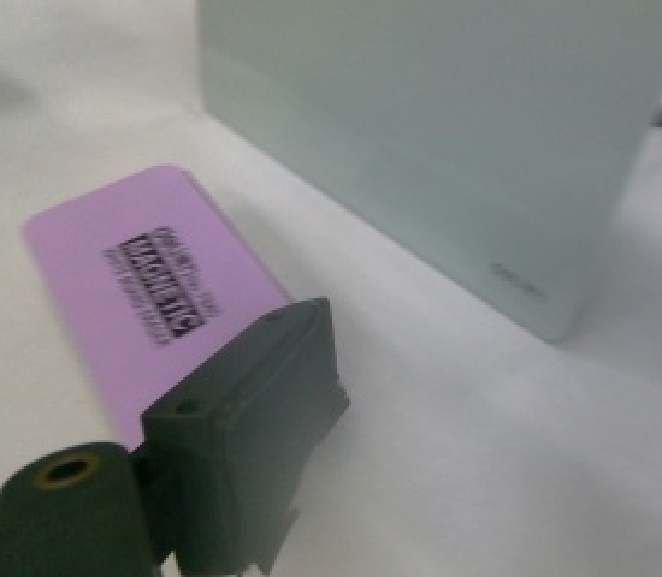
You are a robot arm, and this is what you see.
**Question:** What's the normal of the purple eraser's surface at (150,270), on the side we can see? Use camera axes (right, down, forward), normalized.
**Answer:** x=-0.23, y=-0.62, z=-0.75

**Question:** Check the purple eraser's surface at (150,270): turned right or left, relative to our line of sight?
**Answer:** Left

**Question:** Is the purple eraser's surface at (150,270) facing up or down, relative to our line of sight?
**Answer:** Up

